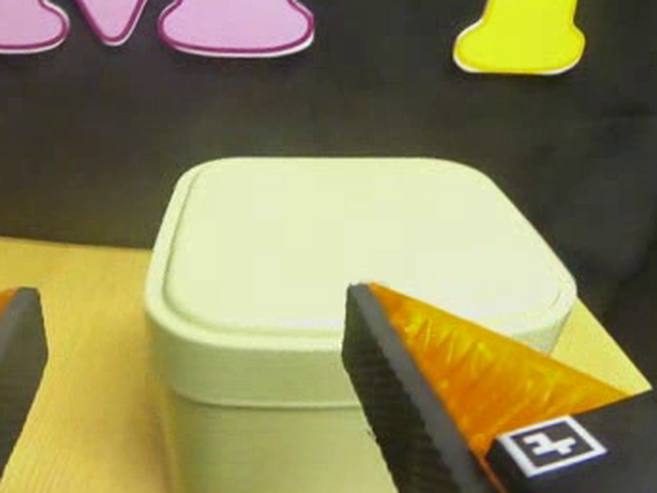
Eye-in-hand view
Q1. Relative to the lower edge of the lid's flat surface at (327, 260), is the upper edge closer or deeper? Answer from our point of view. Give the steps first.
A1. Normal (right, down, forward): [0.08, -0.83, -0.55]
Result: Deeper

